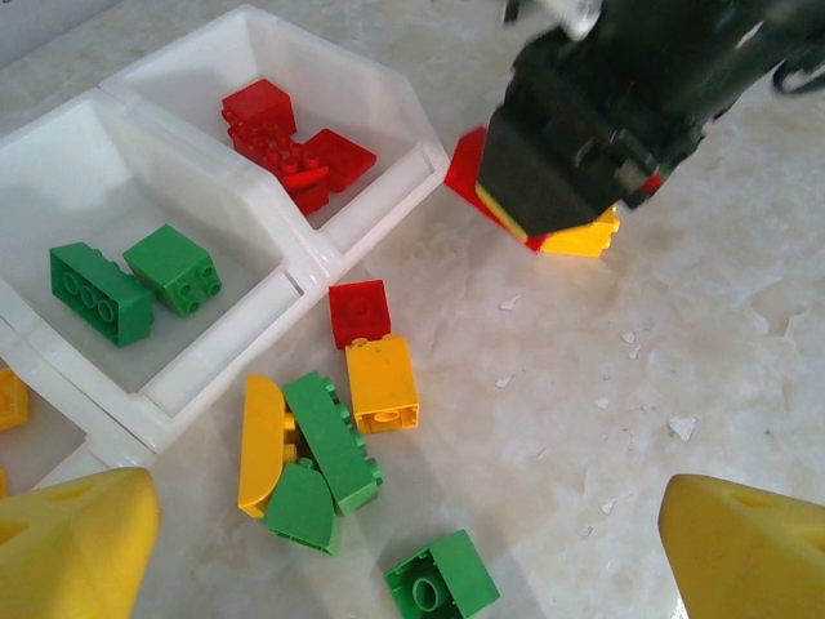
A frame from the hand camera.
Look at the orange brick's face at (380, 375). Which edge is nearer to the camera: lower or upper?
Lower.
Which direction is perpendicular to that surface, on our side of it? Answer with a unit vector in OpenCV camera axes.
[0.02, -0.53, -0.85]
